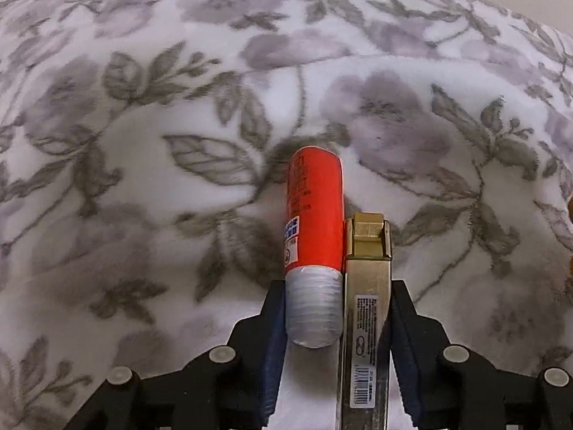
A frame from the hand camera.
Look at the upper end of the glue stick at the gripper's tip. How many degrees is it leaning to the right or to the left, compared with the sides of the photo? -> 3 degrees to the right
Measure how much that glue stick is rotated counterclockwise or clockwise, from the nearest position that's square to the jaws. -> 2 degrees clockwise
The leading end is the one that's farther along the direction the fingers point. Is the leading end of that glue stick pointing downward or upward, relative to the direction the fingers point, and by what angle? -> 49 degrees upward
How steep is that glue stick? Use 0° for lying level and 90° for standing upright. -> 2 degrees
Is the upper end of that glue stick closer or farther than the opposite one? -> farther
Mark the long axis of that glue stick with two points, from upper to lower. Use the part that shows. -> x=320, y=147 and x=310, y=347
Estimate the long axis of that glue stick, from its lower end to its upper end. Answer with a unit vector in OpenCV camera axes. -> (0.09, -0.91, 0.40)
